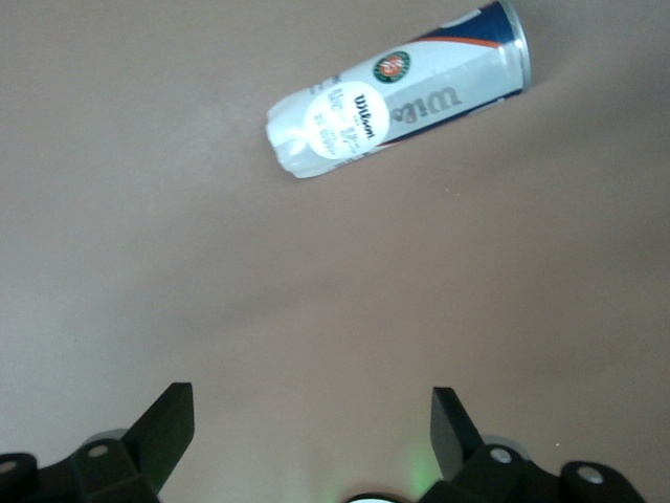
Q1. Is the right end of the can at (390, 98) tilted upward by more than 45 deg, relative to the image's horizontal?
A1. No.

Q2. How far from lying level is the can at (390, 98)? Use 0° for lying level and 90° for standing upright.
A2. 1 deg.

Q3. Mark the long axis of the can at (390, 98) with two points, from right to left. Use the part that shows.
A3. (525, 40) and (273, 149)

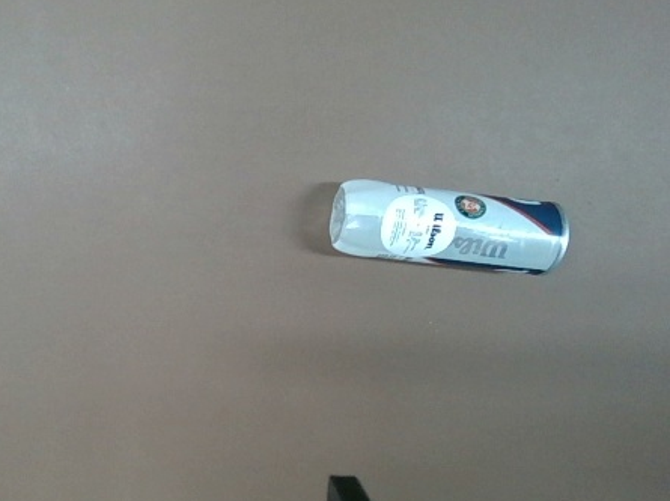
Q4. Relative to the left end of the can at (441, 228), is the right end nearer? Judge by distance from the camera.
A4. No.

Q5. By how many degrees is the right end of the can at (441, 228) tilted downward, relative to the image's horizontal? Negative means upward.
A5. 8

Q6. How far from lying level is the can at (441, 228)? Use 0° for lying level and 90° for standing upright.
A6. 0 deg.

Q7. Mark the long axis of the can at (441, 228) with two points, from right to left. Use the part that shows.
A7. (568, 245) and (330, 213)

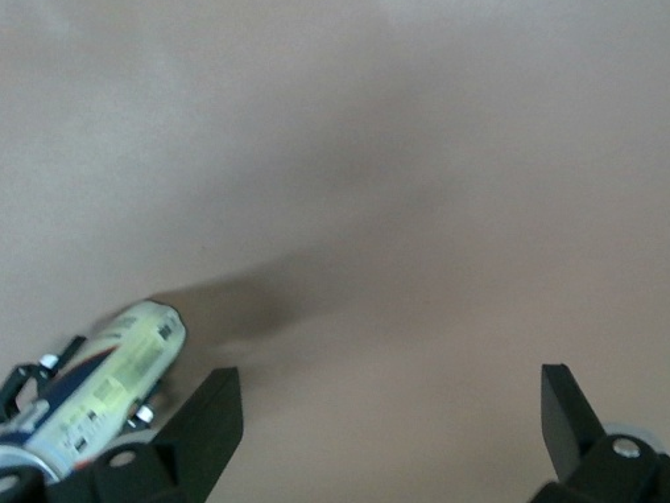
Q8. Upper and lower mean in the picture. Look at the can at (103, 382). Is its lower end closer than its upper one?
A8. Yes.

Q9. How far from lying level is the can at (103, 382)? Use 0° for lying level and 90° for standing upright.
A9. 84 deg.

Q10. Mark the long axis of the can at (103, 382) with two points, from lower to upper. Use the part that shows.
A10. (19, 478) and (169, 306)

